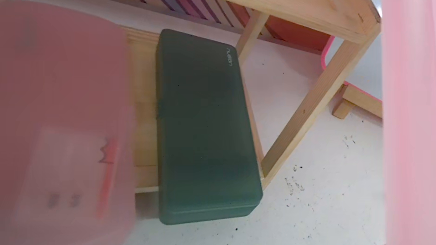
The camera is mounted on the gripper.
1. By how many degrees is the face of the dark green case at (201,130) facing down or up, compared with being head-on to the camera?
37 degrees up
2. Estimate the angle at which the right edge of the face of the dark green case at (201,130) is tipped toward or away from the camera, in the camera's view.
17 degrees away
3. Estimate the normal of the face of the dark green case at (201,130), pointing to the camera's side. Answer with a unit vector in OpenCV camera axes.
(0.26, -0.60, -0.75)
